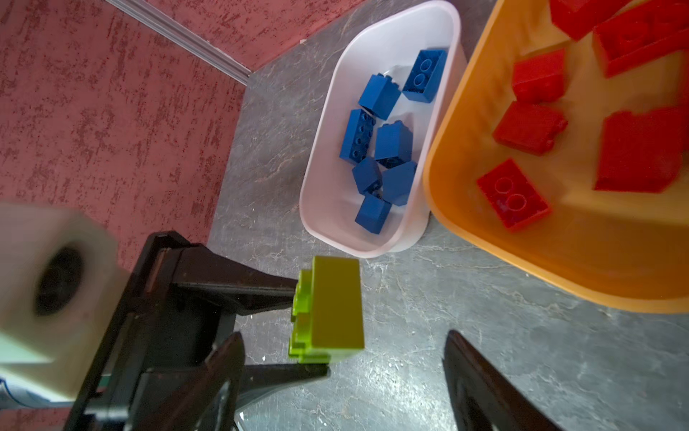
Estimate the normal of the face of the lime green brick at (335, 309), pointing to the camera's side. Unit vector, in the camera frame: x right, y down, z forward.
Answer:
[0.23, -0.49, -0.84]
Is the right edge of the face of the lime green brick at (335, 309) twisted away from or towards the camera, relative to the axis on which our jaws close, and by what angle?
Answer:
away by 12 deg
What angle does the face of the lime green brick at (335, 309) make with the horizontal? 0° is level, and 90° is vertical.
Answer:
58 deg
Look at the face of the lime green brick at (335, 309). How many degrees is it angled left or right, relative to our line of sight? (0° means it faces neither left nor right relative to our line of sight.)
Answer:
right by 12 deg
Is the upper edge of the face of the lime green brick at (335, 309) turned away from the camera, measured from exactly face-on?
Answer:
yes
